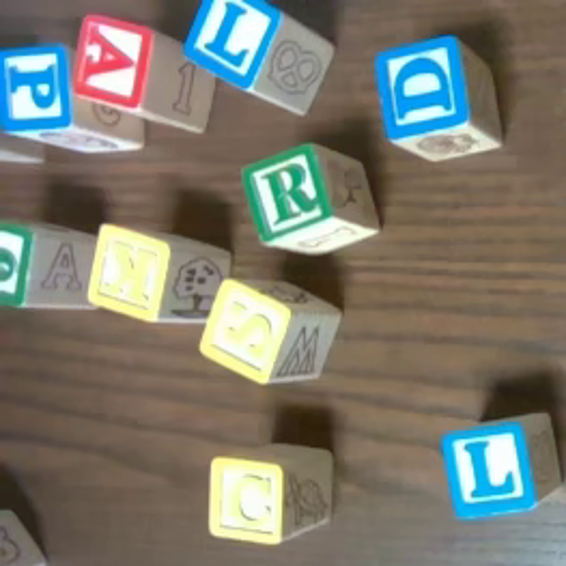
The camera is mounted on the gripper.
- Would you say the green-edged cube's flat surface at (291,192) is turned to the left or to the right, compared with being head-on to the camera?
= left
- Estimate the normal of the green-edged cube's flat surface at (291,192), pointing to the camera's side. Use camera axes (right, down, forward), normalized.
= x=-0.61, y=-0.02, z=-0.79
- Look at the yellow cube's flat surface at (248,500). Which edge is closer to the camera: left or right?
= right
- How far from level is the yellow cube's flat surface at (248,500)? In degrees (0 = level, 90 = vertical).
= 0°
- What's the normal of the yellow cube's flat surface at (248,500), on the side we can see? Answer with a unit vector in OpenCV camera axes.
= x=-0.62, y=-0.04, z=-0.79
